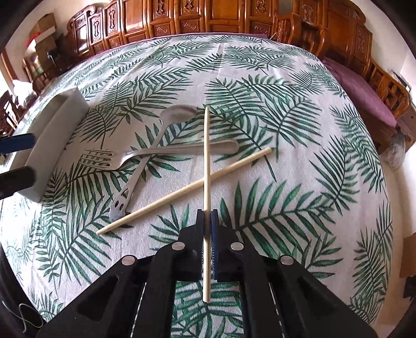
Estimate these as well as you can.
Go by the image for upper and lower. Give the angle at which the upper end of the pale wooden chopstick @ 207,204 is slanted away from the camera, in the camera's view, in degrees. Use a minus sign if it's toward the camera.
30

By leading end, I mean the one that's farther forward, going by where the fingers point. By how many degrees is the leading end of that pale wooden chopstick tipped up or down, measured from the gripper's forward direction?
45° up.

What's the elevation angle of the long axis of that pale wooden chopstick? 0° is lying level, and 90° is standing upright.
4°.

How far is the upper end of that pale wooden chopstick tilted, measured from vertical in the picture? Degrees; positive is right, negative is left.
0

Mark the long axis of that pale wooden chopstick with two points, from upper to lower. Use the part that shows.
206,106 and 207,302

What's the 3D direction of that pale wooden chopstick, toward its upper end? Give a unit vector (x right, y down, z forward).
[-0.01, -0.84, 0.54]

